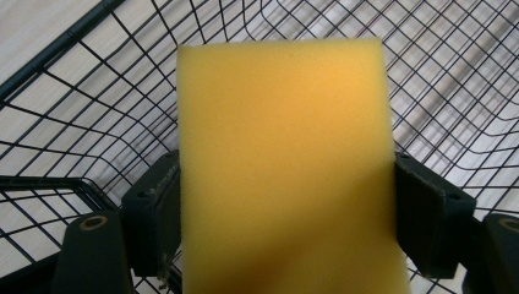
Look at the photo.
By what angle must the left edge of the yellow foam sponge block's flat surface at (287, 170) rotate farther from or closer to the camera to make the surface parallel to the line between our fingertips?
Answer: turn it farther from the camera by 2°
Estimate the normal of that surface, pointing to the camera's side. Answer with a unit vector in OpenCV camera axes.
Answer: x=0.04, y=-0.04, z=-1.00
